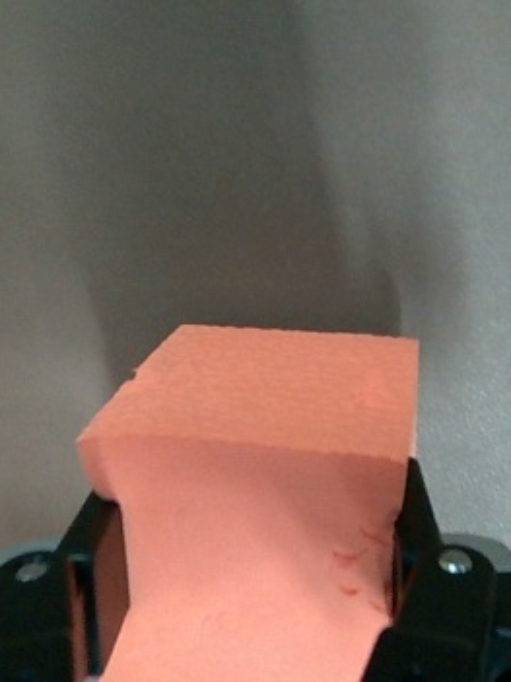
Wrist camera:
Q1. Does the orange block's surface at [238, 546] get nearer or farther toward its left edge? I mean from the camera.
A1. farther

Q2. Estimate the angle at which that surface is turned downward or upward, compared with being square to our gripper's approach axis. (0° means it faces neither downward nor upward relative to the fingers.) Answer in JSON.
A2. {"direction": "down", "degrees": 6}

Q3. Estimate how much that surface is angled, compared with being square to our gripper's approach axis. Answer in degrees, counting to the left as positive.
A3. 7

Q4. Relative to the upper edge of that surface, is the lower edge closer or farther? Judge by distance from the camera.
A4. farther

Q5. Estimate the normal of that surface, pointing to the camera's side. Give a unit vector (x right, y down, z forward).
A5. x=-0.19, y=0.36, z=-0.91

